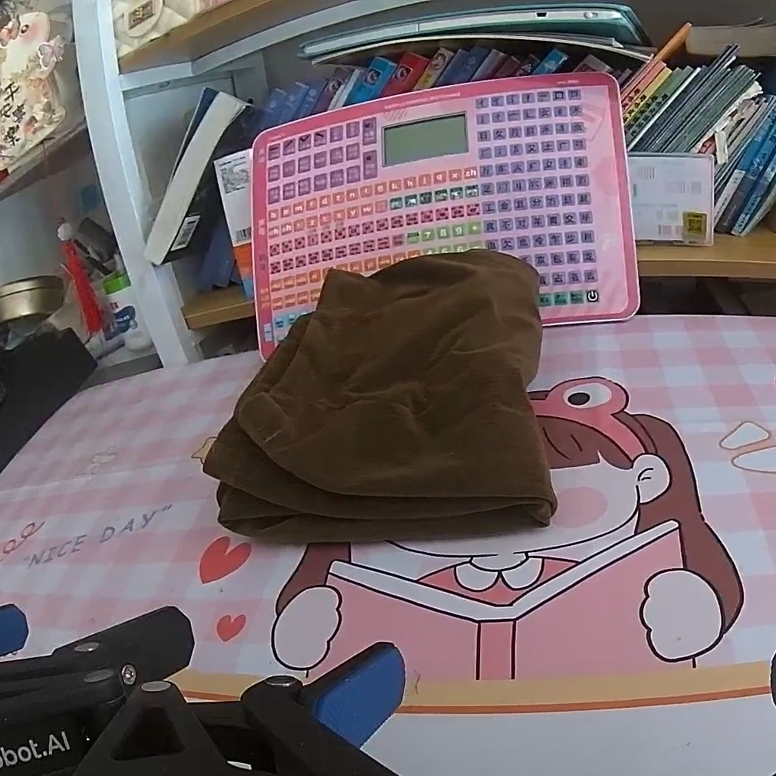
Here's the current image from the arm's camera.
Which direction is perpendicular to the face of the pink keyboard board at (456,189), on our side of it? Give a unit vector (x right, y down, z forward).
x=-0.28, y=0.07, z=-0.96
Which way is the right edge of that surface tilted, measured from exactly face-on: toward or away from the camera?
toward the camera
